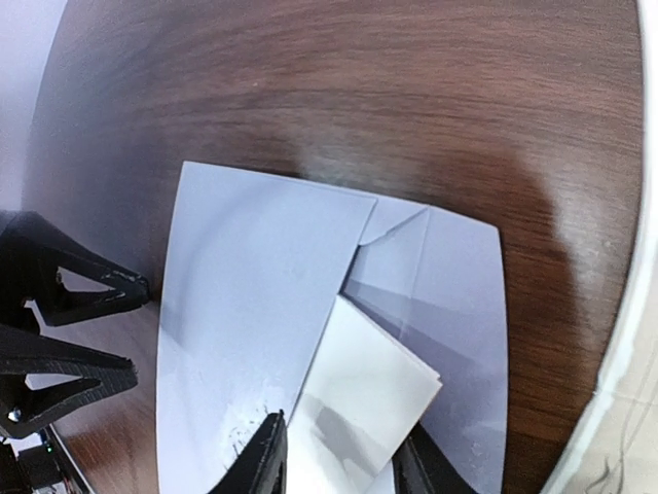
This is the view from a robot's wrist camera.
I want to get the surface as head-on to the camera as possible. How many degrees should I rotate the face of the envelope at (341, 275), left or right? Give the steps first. Normal (right, down, forward): x=-0.50, y=0.01, z=-0.87
Result: turn it right by 28 deg
